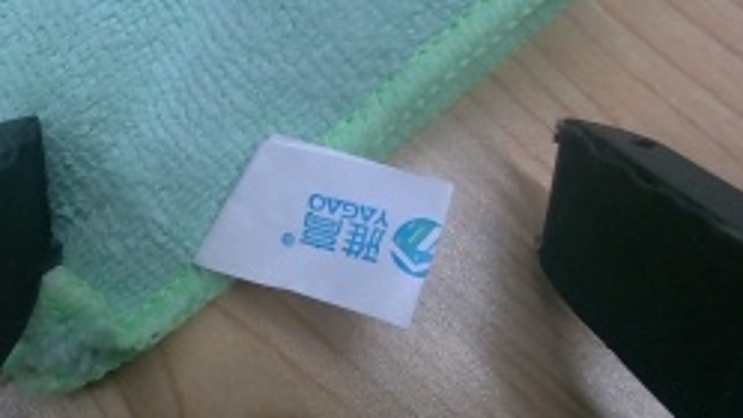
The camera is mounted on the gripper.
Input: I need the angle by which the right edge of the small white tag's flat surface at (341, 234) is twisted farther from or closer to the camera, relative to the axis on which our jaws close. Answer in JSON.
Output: {"direction": "closer", "degrees": 10}
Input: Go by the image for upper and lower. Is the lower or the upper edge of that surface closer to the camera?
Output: The lower edge.
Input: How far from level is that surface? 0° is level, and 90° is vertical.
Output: 8 degrees.
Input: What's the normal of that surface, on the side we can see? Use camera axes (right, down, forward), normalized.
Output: x=0.02, y=-0.19, z=-0.98
